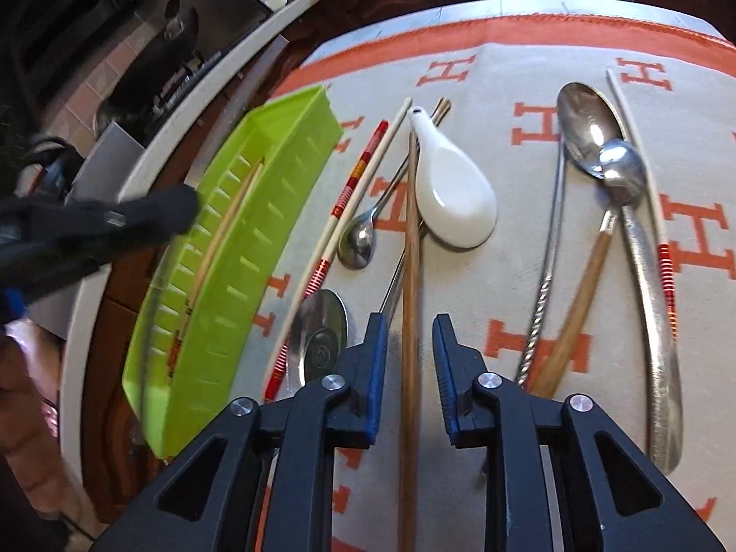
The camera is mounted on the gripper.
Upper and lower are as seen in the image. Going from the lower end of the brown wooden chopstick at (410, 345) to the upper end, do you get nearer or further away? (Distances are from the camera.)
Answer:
further away
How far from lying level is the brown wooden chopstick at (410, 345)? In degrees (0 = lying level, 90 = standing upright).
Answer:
2°
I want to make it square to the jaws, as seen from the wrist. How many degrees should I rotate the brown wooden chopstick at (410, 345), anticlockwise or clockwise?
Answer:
turn it anticlockwise by 1°
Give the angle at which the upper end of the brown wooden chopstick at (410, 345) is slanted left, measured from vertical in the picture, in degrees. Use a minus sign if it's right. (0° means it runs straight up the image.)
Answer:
-1
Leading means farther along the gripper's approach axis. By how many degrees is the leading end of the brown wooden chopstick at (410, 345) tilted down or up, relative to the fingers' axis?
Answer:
up by 49°
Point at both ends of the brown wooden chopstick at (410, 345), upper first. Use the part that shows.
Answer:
(412, 132) and (407, 551)
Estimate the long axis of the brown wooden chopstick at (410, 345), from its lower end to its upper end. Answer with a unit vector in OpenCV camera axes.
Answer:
[0.07, -0.93, 0.36]
